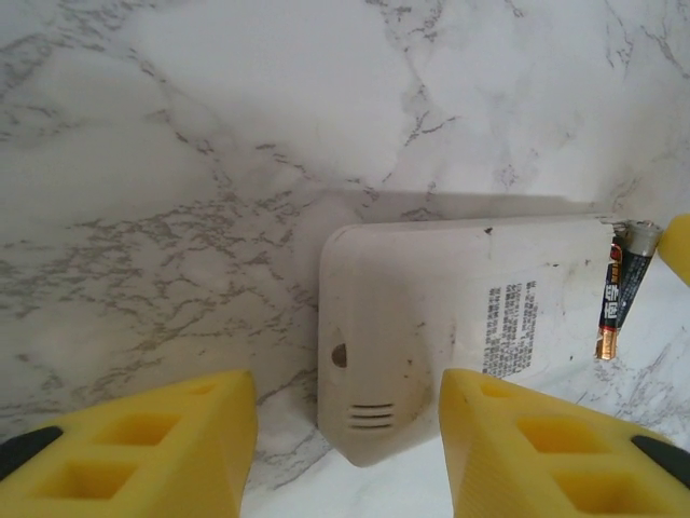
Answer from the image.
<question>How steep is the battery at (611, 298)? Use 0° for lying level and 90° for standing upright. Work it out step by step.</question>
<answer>Ends: upper (618, 237); lower (604, 359)
Axis, lower to upper (right, down, forward): x=-0.06, y=-0.96, z=-0.26
Up: x=0.53, y=0.18, z=-0.83
Result: 1 degree</answer>
